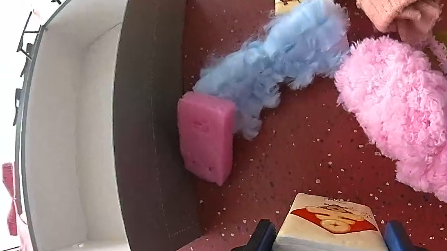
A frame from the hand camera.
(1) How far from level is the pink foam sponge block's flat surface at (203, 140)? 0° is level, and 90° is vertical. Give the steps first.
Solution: Normal (right, down, forward): x=-0.53, y=0.28, z=-0.80
Up: x=-0.40, y=-0.14, z=-0.90
Result: 26°
